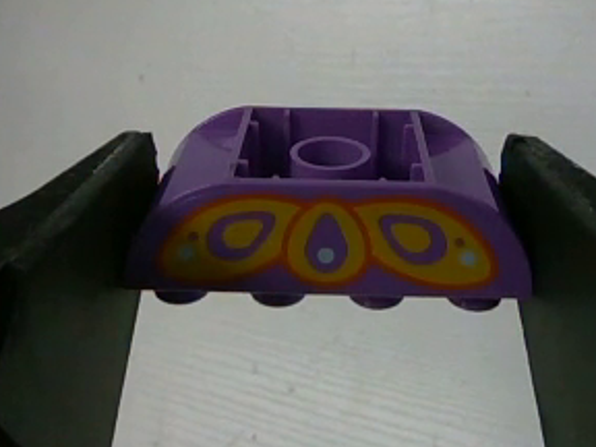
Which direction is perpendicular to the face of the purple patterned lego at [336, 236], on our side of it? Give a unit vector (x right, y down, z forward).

x=-0.04, y=0.44, z=-0.90

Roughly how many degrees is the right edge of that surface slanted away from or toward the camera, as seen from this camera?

0 degrees.

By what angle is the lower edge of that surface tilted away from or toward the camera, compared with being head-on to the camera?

Away by 27 degrees.

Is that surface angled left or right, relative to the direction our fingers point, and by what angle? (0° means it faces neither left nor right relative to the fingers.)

Right by 1 degree.

